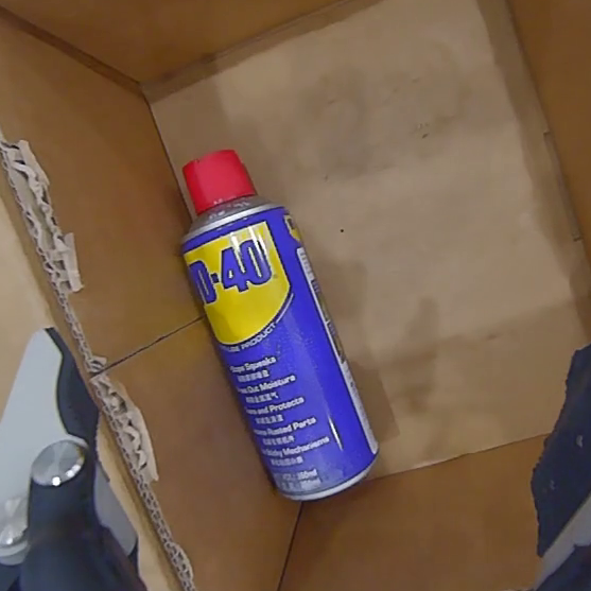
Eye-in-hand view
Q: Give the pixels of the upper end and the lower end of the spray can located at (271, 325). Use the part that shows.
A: (207, 154) and (336, 494)
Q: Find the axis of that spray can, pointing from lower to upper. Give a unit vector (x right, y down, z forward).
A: [-0.35, -0.94, -0.03]
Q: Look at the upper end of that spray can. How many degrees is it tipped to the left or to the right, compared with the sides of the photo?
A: Left by 21 degrees.
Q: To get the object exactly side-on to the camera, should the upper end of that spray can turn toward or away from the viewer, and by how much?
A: Turn it away from the viewer by 5 degrees.
